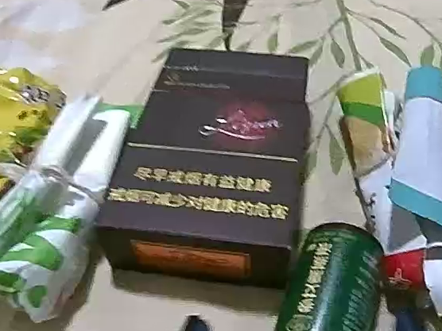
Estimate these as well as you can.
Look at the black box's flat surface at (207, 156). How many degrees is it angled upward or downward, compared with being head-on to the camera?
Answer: 44° up
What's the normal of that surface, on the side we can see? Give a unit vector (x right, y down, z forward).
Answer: [-0.04, -0.68, -0.73]
